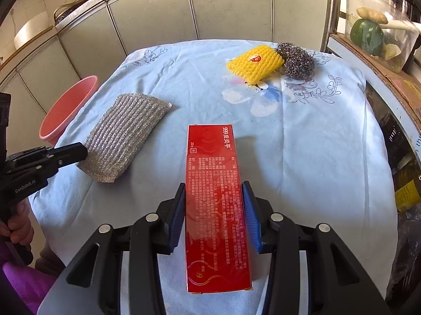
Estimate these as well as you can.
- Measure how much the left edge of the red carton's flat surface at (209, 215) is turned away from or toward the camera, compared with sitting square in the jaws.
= 1° away from the camera
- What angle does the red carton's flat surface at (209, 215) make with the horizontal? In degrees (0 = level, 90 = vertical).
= 7°
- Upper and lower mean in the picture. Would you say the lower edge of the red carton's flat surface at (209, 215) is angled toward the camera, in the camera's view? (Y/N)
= Y
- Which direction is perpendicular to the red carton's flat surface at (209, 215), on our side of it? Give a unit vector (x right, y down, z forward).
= x=-0.03, y=-0.53, z=-0.85
